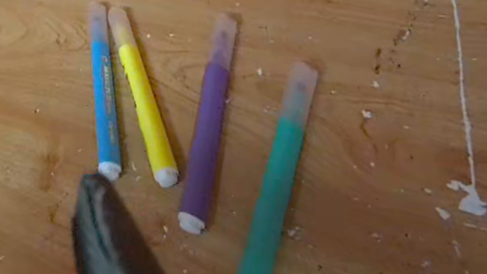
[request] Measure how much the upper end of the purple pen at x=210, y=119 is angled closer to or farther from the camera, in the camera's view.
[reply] 24 degrees farther
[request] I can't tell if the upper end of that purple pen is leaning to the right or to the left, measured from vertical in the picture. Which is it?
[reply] Right
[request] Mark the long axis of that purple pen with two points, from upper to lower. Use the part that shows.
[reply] x=227, y=15 and x=191, y=233
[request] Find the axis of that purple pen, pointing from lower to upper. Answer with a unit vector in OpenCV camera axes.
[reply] [0.19, -0.90, 0.38]
